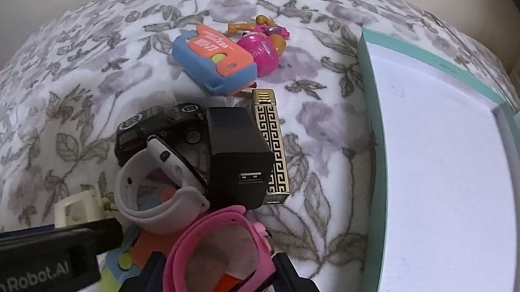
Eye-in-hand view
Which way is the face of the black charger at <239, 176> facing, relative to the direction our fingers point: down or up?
Down

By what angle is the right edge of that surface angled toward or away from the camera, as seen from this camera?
15 deg away

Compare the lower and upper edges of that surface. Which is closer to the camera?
Upper

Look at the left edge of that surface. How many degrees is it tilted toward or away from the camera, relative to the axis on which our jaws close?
7 deg toward

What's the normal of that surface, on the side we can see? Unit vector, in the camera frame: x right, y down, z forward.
(0.26, 0.56, -0.78)

